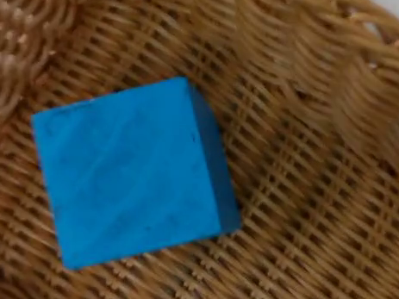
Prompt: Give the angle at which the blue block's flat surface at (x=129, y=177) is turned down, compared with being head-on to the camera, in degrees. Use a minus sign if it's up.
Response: -8

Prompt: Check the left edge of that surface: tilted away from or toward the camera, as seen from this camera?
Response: Away

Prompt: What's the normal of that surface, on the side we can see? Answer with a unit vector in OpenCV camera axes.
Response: (-0.16, -0.19, -0.97)

